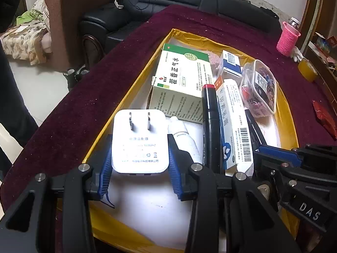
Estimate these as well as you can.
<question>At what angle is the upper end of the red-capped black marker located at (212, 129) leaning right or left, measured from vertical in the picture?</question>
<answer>4° left</answer>
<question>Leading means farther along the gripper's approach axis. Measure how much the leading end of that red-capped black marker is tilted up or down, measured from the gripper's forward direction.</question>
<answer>49° up</answer>
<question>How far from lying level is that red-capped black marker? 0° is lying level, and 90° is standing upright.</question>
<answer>16°</answer>
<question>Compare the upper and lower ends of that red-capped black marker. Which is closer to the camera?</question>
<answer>lower</answer>
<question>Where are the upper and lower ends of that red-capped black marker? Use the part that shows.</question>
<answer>(207, 84) and (213, 174)</answer>
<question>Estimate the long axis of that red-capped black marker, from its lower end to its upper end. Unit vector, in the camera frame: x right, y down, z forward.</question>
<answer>[0.02, -0.96, 0.28]</answer>
